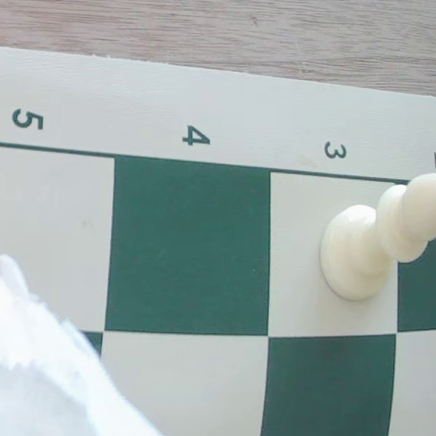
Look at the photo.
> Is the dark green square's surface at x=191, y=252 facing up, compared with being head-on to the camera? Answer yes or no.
Yes.
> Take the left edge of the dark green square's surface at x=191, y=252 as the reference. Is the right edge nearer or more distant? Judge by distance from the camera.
More distant.
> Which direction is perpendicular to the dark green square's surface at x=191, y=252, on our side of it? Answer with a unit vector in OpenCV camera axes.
(0.36, -0.30, -0.89)
